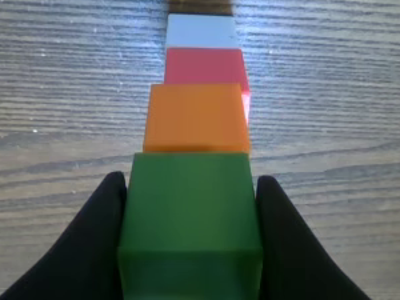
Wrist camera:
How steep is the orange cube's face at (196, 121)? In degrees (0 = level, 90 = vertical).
85 degrees.

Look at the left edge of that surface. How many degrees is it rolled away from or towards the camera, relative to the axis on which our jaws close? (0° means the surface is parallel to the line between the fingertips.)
Away by 2 degrees.

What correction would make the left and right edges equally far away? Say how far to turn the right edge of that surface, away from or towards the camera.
Turn it away from the camera by 2 degrees.

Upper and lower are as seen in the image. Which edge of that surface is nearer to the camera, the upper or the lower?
Lower.

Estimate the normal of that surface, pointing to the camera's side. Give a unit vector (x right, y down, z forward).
x=-0.02, y=-0.69, z=-0.73

